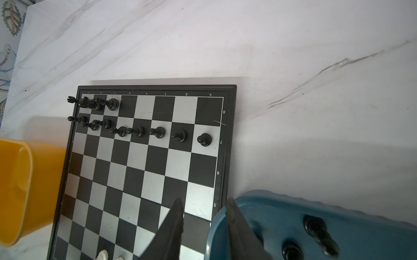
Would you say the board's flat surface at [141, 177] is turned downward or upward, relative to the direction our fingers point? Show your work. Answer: Normal (right, down, forward): x=-0.31, y=-0.08, z=-0.95
Fingers: x=-0.04, y=-0.49, z=0.87
Result: Up
